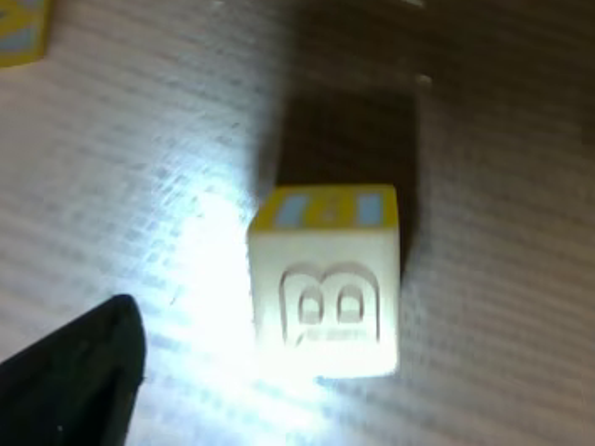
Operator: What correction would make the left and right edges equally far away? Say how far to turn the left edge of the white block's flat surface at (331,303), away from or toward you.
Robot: turn it toward me by 5 degrees
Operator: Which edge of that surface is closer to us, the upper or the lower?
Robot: upper
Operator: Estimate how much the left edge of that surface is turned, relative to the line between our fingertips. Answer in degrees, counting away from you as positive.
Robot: 1
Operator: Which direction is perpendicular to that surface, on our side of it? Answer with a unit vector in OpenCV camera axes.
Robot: (-0.13, 0.35, -0.93)
